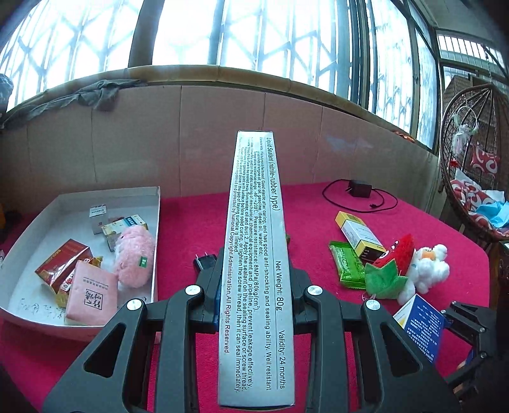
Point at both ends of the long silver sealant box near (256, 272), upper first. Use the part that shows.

(255, 130) and (257, 410)

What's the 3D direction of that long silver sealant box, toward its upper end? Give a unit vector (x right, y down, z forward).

(0.00, -0.77, 0.63)

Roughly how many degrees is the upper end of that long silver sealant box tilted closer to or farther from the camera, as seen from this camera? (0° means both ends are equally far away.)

farther from the camera by 36°

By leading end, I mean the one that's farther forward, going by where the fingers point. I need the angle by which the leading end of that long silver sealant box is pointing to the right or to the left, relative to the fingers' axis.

0°

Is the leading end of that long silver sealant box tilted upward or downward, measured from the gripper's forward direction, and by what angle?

upward by 36°

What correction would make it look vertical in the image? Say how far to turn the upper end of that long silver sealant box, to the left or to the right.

0°

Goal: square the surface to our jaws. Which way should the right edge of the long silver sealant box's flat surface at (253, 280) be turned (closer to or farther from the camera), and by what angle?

turn it farther from the camera by 3°

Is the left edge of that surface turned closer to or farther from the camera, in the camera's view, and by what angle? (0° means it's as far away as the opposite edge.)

farther from the camera by 2°

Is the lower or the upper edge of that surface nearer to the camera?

the lower edge

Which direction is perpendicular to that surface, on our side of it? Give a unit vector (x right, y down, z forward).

(-0.03, -0.63, -0.78)

